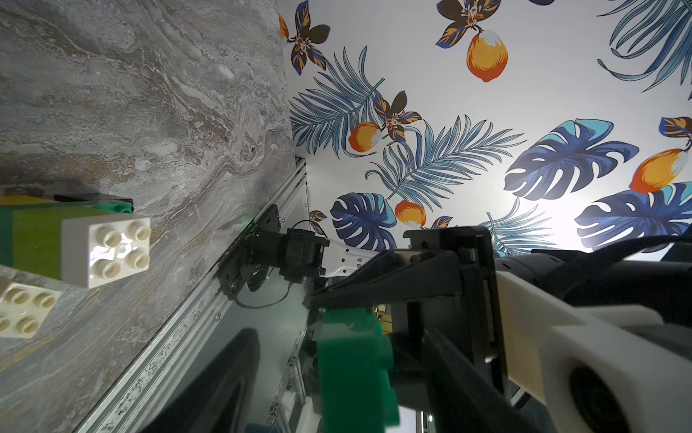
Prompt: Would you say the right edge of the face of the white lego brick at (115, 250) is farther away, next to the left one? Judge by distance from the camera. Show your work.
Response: Normal (right, down, forward): (0.97, 0.15, -0.18)
Result: Yep

